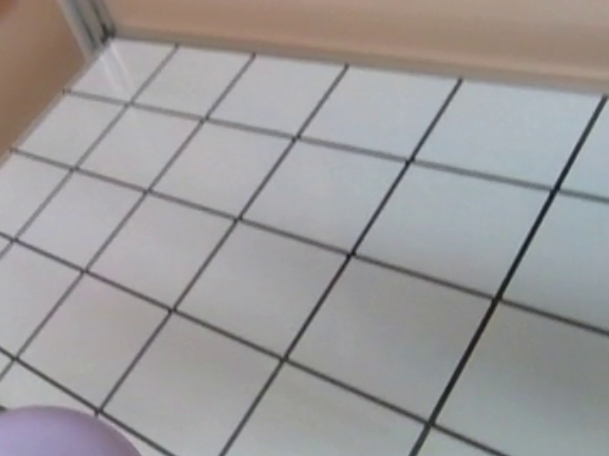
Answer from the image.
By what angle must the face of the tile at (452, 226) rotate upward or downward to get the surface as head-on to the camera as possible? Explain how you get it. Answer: Normal (right, down, forward): (-0.16, -0.63, -0.76)
Result: turn it down by 39°
